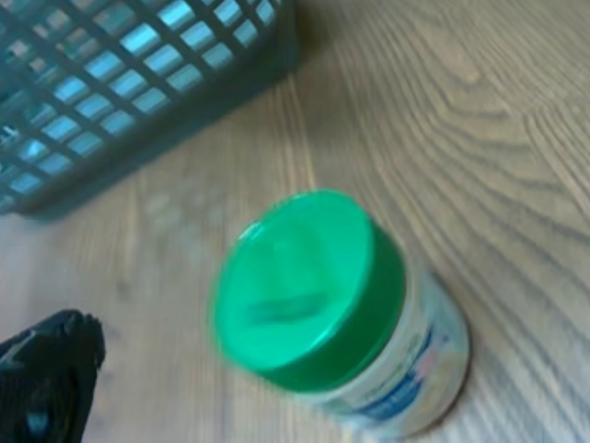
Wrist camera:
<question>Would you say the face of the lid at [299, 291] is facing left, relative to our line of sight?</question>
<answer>yes</answer>
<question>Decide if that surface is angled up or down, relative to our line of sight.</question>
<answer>up</answer>
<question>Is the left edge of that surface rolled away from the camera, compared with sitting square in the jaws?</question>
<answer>yes</answer>
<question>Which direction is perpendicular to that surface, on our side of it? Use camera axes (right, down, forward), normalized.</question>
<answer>[-0.56, -0.49, -0.66]</answer>
